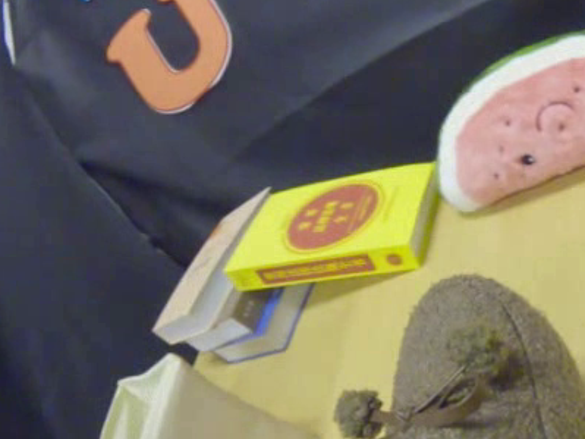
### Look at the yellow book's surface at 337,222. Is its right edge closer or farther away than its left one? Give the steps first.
Normal (right, down, forward): [-0.47, -0.73, -0.49]
Result: closer

